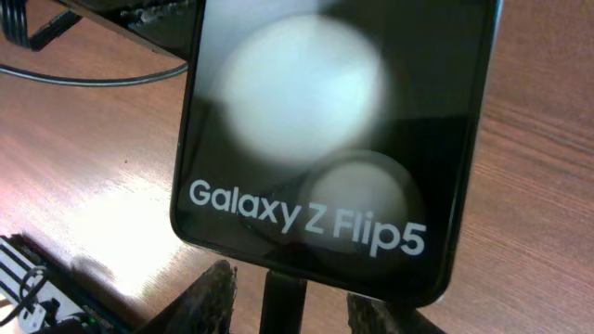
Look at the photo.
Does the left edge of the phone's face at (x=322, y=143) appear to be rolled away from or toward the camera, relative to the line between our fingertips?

away from the camera

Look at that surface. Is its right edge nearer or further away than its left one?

nearer

